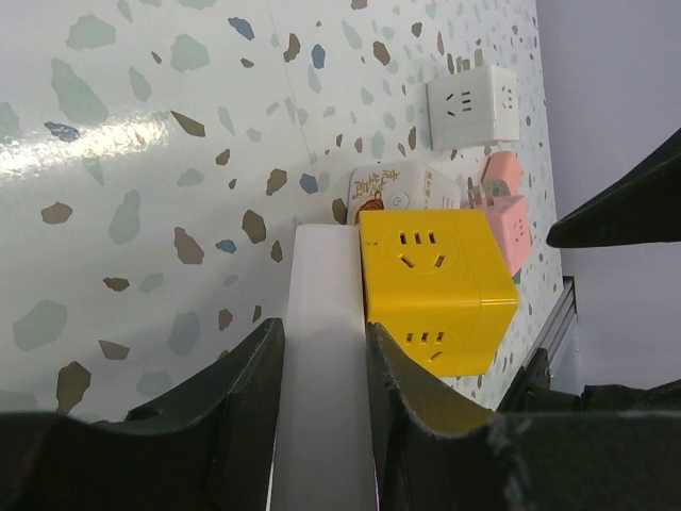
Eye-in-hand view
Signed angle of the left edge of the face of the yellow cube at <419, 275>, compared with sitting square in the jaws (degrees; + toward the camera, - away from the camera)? 0
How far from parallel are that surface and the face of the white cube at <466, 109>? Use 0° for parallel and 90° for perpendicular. 69°
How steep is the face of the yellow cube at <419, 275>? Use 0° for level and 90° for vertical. 62°
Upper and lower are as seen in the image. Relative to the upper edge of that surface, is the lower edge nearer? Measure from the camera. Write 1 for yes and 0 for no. 1
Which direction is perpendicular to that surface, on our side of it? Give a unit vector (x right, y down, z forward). (0.00, -0.70, -0.71)
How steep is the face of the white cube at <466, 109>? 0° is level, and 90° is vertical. 90°
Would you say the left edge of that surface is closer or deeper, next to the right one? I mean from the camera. deeper
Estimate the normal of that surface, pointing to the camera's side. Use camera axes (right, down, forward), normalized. (-0.65, 0.22, -0.72)
